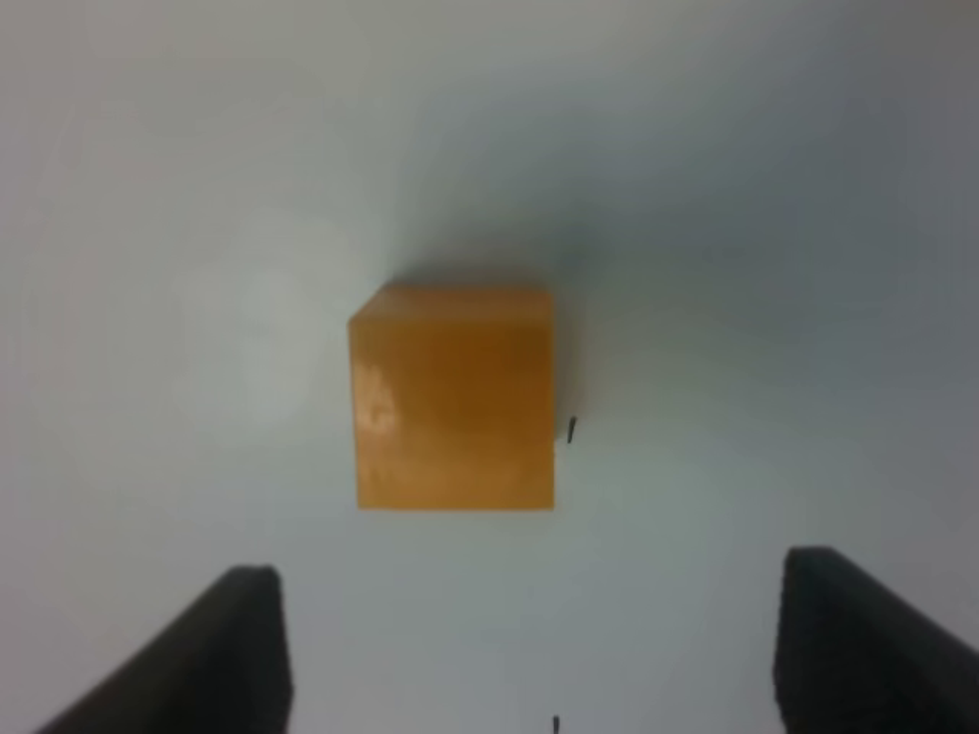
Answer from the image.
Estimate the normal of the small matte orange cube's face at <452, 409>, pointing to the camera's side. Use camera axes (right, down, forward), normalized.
(-0.04, 0.22, -0.97)
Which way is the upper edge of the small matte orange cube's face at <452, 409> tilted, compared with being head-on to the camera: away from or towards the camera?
Towards the camera.
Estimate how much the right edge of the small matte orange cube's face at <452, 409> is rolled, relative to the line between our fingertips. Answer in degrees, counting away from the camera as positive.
-2
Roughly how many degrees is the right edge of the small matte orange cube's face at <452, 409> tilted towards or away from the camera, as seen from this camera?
Towards the camera by 4°.
